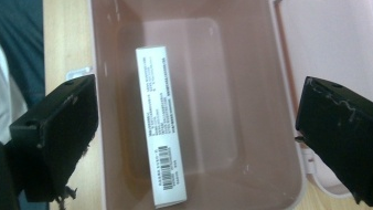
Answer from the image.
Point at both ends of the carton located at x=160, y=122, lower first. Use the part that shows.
x=172, y=205 and x=149, y=46
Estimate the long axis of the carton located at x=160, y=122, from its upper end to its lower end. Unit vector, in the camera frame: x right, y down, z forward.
[0.16, 0.99, -0.01]
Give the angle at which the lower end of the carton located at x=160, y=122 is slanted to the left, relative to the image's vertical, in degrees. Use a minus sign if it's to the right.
-8
